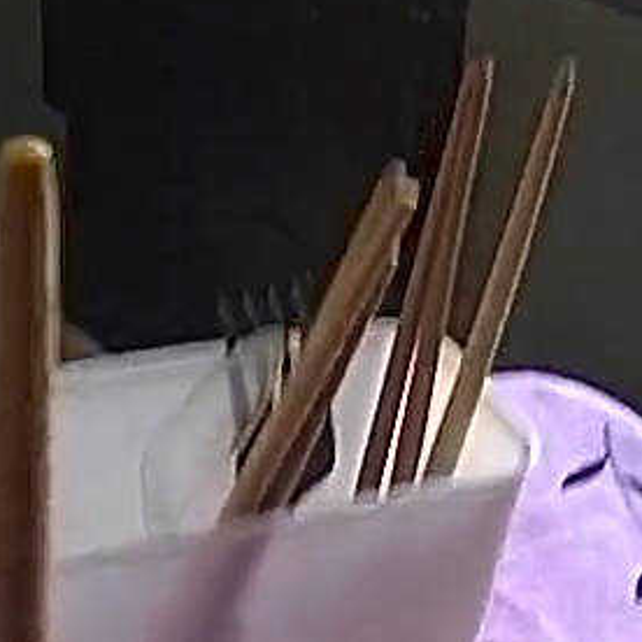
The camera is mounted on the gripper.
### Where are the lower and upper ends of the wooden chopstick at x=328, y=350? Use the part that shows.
x=245, y=531 and x=408, y=168

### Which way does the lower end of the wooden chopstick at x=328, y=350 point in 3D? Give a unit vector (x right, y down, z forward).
(-0.38, 0.84, 0.39)

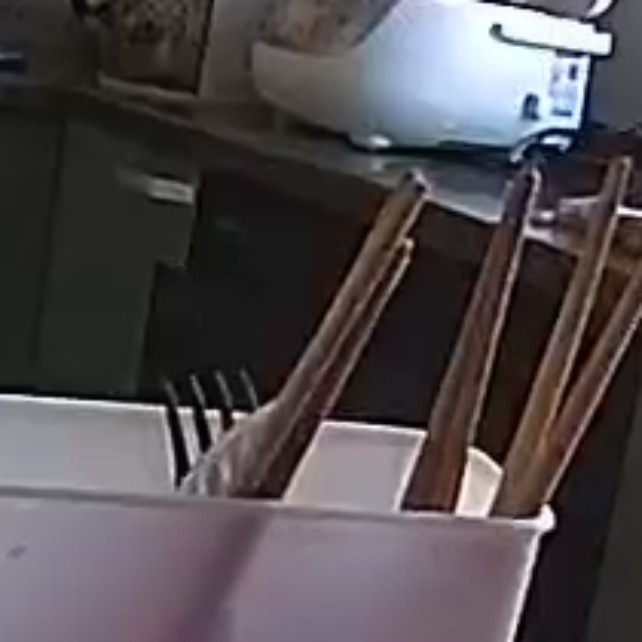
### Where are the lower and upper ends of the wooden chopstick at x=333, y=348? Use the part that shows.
x=246, y=504 and x=418, y=192

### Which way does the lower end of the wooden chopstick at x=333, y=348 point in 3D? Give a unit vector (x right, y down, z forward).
(-0.48, 0.87, 0.10)

